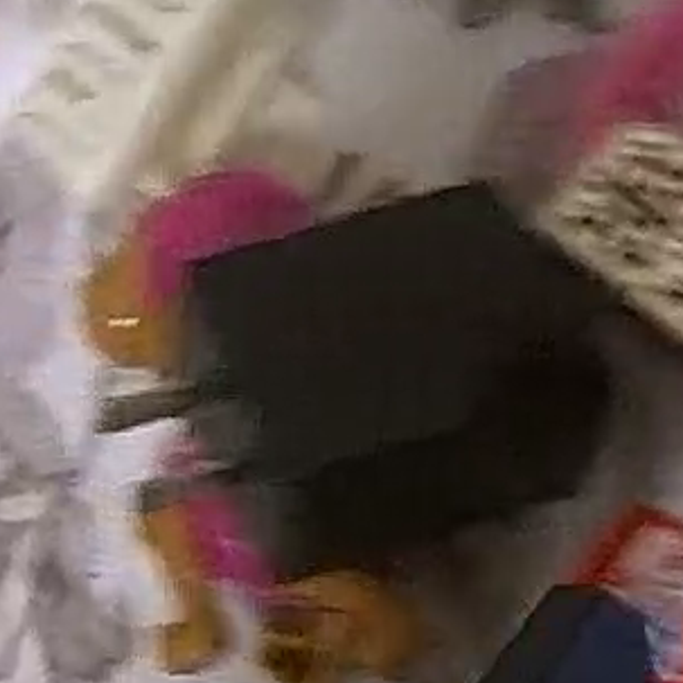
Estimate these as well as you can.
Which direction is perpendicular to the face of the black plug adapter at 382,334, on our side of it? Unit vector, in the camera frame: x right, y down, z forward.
x=0.11, y=-0.56, z=-0.82
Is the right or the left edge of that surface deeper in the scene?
right
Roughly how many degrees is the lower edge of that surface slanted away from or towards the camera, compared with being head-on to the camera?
35 deg towards
